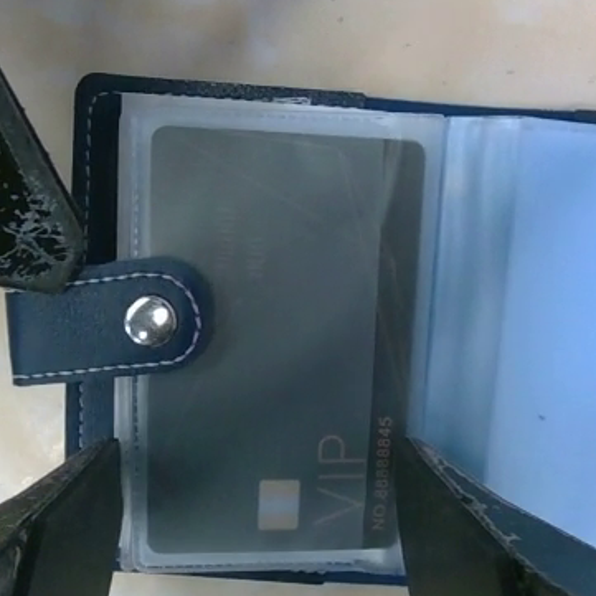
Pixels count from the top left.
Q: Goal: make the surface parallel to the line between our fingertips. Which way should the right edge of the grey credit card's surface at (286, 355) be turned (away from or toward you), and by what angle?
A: turn it toward me by 3 deg
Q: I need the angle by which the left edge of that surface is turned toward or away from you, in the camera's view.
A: toward me by 4 deg
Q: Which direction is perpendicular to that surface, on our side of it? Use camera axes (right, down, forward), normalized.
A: x=0.09, y=0.02, z=-1.00
